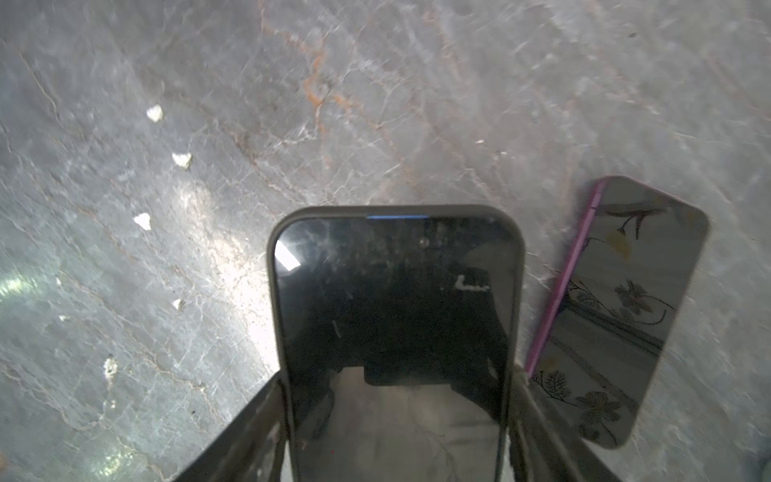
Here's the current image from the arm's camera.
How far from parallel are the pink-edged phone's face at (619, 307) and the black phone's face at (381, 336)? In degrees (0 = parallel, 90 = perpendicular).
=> 10 degrees.
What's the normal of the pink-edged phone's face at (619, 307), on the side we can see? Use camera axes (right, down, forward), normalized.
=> (-0.03, 0.06, -1.00)
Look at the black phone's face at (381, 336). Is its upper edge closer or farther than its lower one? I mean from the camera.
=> Closer.
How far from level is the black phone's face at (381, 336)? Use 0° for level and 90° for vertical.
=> 11 degrees.
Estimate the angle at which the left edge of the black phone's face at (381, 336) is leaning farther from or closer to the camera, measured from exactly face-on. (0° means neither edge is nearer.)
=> 0 degrees.
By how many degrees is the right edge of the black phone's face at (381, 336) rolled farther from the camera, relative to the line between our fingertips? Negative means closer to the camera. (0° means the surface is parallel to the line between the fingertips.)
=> 2
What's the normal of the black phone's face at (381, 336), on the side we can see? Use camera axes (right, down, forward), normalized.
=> (0.02, 0.23, -0.97)
